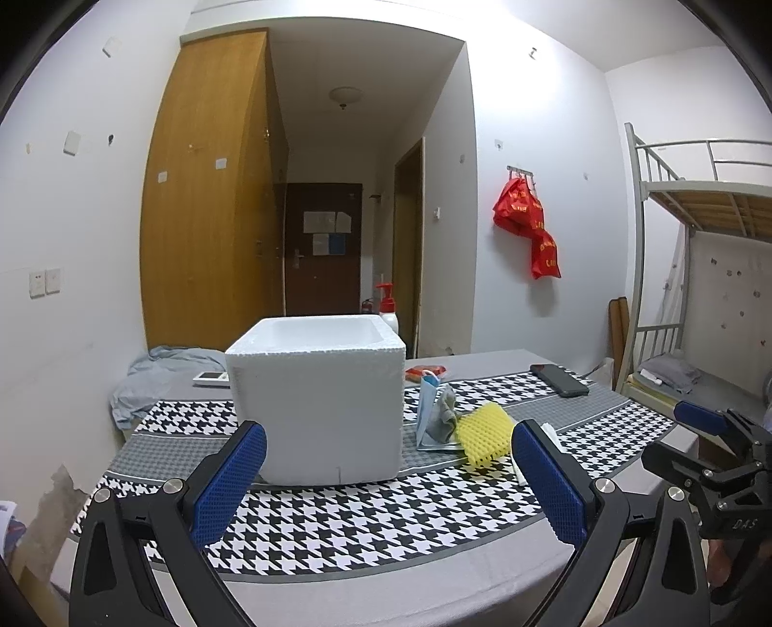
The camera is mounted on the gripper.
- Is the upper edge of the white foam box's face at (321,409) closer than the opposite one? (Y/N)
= Y
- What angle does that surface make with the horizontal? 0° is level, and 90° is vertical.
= 89 degrees
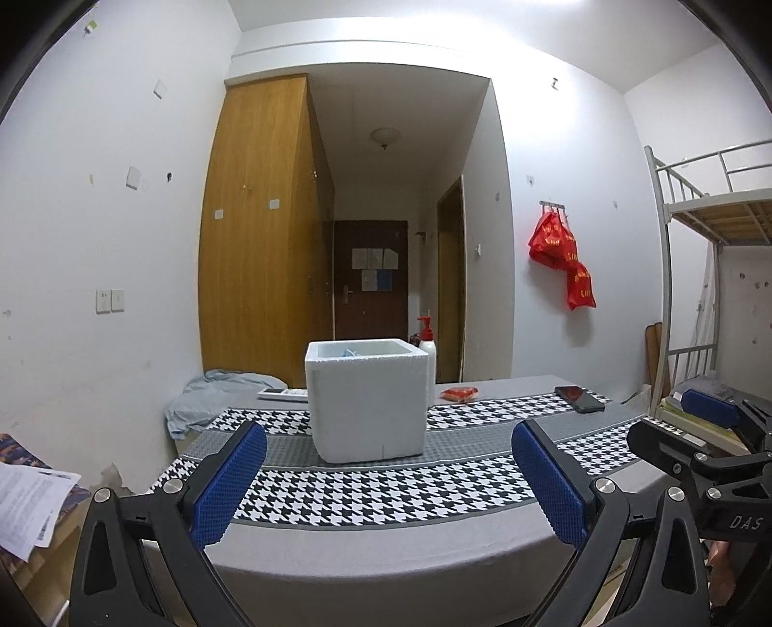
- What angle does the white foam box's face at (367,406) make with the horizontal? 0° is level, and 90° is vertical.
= 90 degrees
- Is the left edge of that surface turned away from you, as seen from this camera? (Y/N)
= N
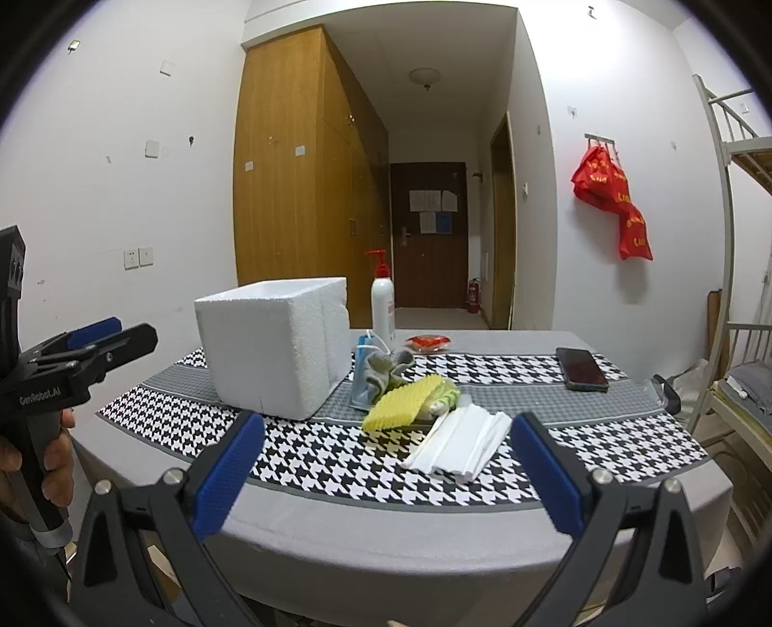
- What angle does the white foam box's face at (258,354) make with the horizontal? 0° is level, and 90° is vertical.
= 90 degrees
